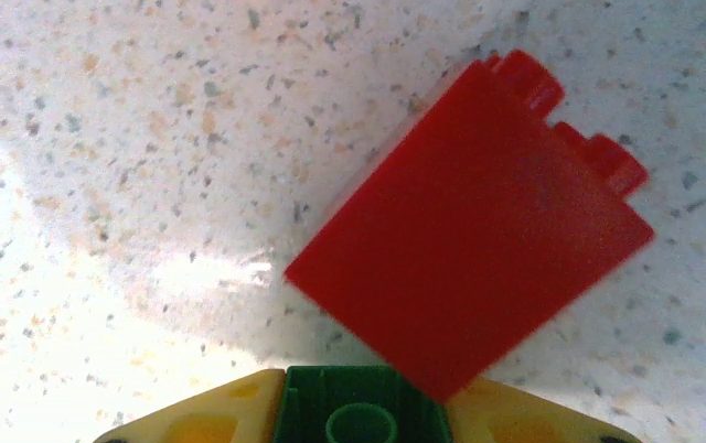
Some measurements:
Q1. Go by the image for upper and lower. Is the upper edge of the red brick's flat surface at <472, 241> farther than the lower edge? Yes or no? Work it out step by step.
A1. Normal (right, down, forward): x=-0.14, y=0.30, z=-0.94
Result: No

